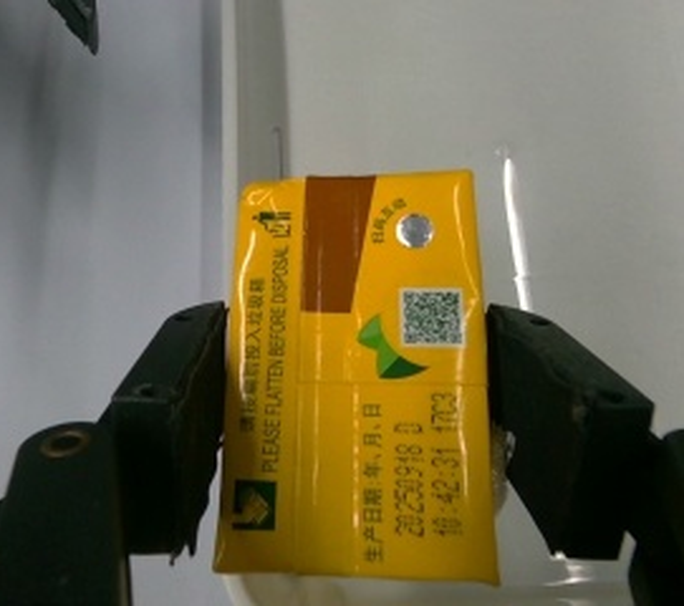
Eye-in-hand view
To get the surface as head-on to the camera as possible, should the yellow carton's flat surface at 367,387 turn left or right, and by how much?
0°
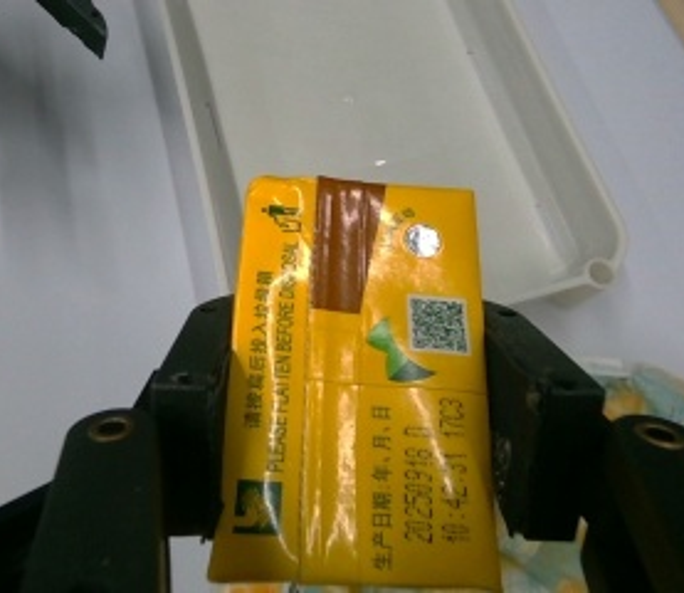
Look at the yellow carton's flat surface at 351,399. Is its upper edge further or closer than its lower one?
Further
